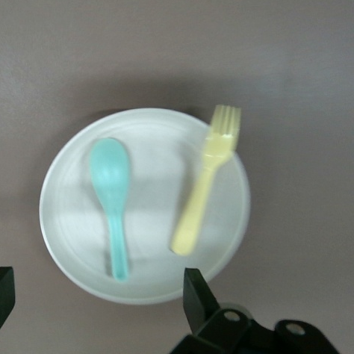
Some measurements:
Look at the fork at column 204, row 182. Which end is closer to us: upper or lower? upper
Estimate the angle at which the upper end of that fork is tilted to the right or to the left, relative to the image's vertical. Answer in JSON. {"direction": "right", "degrees": 21}
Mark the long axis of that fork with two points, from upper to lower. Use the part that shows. column 233, row 107 and column 177, row 254
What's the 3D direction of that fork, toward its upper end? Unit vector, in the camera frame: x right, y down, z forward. (0.28, -0.87, -0.41)
